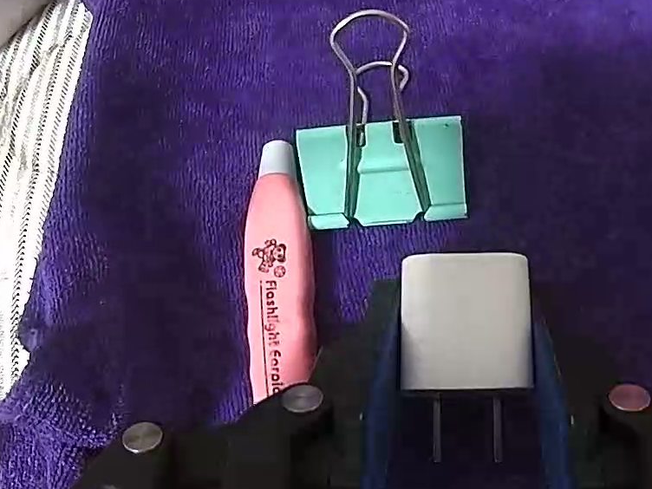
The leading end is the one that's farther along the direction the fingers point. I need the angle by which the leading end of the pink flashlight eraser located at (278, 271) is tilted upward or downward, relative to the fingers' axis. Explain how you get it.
Ends: upper (277, 140); lower (287, 400)
Axis, lower to upper (right, down, forward): [-0.06, -0.93, 0.37]
Fingers: [0.23, -0.41, 0.88]
Result: up by 45 degrees

